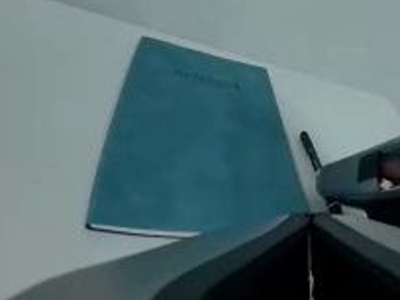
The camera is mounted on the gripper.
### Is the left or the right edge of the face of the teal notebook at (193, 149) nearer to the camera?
Left.

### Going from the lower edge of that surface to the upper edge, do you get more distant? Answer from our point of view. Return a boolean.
True

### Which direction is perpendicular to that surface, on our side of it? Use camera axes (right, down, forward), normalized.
[0.23, -0.62, -0.75]

